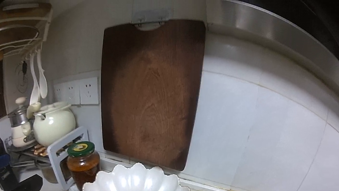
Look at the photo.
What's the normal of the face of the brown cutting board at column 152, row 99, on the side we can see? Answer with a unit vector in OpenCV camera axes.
(-0.27, 0.07, -0.96)
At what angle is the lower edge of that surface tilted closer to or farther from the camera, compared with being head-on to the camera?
6° farther from the camera
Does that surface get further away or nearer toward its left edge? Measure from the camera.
Further away
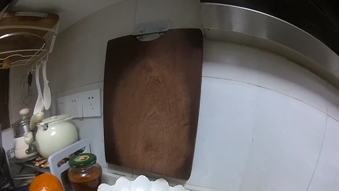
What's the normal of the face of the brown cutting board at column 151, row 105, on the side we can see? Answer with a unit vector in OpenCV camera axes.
(-0.28, -0.06, -0.96)
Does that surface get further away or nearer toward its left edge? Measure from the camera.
Further away
